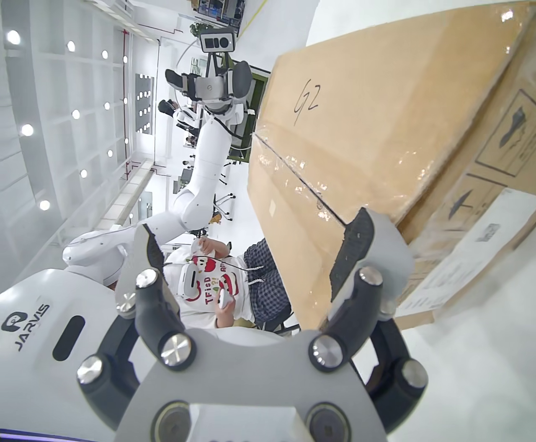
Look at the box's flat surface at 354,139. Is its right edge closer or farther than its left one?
Closer.
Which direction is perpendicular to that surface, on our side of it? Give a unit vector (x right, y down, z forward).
[-0.93, -0.06, -0.35]
